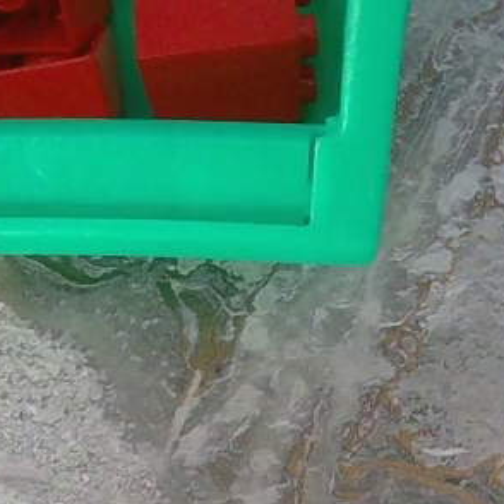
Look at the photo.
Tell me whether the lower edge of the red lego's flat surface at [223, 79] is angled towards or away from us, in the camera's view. Away.
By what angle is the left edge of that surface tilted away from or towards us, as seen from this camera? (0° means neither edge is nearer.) Towards by 9°.
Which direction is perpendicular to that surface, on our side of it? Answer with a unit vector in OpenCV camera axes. (0.13, 0.83, -0.54)
